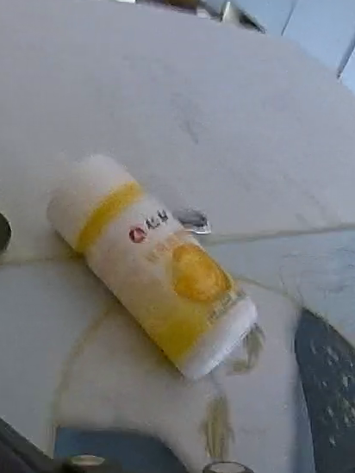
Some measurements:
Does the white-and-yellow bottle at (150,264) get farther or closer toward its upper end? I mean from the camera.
farther
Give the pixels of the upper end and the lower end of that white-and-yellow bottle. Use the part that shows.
(67,171) and (226,361)
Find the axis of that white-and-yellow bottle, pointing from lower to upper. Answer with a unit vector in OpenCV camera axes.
(-0.66, -0.71, 0.25)
